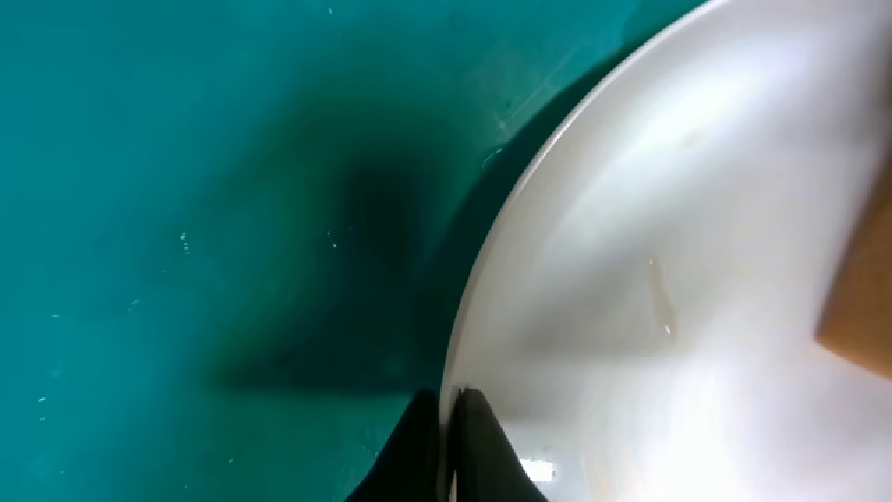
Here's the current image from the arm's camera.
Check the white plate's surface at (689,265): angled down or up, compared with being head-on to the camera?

down

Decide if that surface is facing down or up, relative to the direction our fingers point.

up

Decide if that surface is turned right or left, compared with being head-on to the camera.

right

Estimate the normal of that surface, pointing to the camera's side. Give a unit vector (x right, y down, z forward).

[0.11, 0.17, -0.98]

